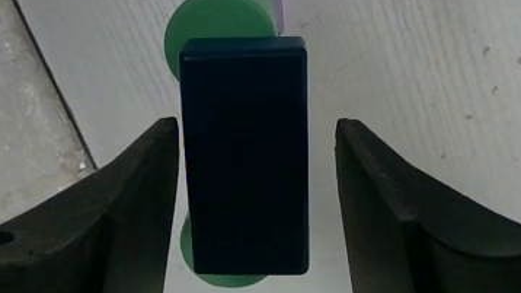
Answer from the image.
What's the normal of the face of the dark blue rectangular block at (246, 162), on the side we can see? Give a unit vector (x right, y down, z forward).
(-0.01, 0.35, -0.94)
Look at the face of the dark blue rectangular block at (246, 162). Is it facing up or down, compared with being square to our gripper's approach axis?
up
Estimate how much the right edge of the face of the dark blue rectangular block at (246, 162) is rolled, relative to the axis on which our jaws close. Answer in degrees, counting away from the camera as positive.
0
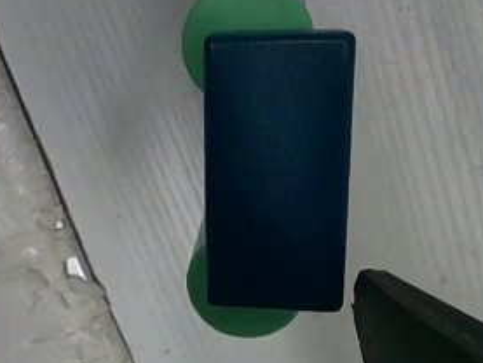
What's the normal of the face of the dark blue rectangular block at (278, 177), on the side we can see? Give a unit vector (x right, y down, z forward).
(-0.02, 0.22, -0.97)
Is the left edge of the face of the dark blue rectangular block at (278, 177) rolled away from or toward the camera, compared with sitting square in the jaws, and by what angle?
8 degrees away from the camera
